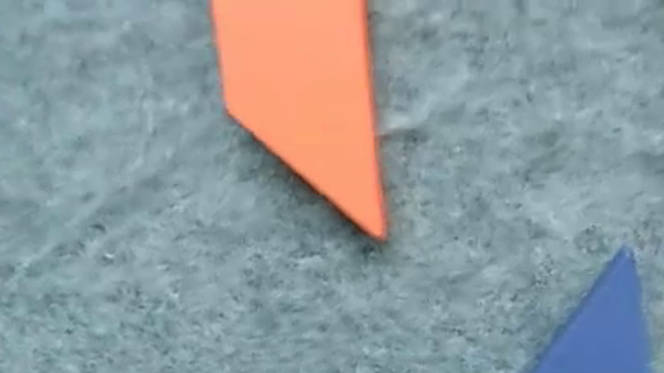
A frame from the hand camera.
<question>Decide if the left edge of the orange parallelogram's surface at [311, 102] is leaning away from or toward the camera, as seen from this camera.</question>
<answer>away from the camera</answer>
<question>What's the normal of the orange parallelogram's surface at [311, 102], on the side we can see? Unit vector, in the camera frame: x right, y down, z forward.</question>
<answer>x=-0.20, y=-0.07, z=-0.98</answer>
